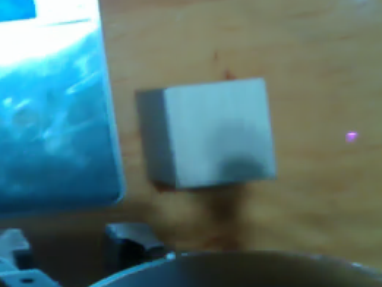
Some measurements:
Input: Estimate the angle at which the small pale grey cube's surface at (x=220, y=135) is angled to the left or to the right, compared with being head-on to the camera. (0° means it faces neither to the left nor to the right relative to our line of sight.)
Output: Right by 20 degrees
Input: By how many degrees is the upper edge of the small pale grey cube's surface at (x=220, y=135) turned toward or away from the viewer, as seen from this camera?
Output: Toward by 4 degrees
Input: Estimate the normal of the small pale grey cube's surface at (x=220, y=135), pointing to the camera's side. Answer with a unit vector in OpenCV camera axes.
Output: x=0.31, y=0.08, z=-0.95
